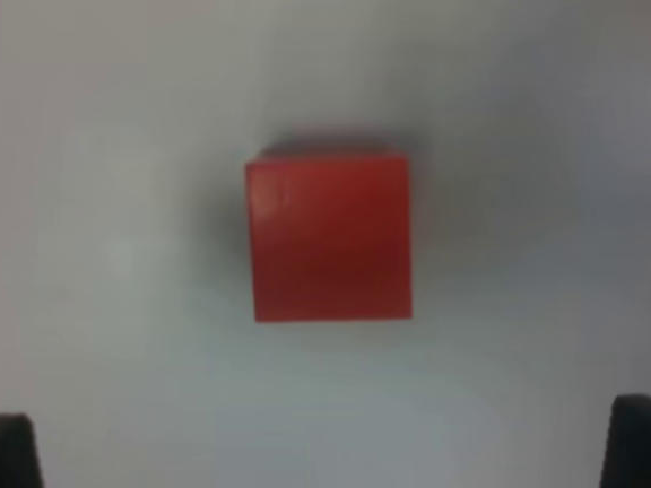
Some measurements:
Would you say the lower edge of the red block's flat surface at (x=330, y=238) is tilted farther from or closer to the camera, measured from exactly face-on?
Farther.

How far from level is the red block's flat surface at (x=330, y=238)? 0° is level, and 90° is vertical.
2 degrees.

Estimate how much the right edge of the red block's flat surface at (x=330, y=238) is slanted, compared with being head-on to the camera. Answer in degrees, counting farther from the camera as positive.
0

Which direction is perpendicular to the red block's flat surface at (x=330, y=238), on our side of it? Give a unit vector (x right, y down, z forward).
[-0.01, 0.15, -0.99]

